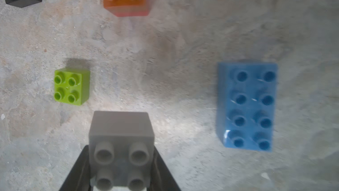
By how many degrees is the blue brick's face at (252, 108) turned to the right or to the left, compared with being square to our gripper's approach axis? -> 13 deg left.
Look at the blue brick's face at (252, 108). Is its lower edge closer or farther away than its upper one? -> Farther away.
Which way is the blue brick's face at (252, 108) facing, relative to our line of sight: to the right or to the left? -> Right.
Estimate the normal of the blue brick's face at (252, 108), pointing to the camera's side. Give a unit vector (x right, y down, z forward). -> [0.09, 0.33, -0.94]
